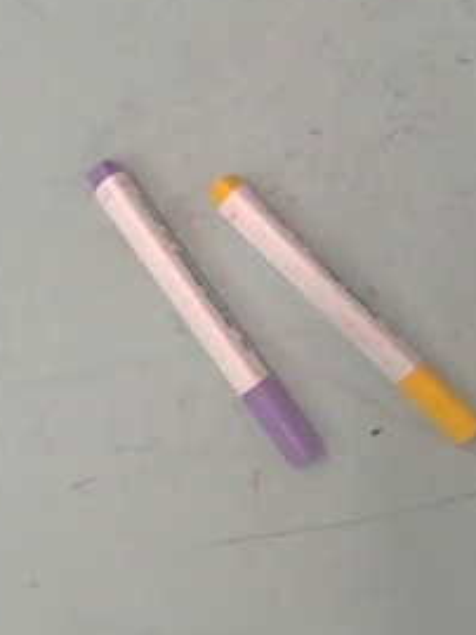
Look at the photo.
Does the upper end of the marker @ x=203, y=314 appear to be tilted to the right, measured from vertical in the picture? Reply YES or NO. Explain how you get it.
Ends: upper x=94, y=166; lower x=312, y=462
Result: NO
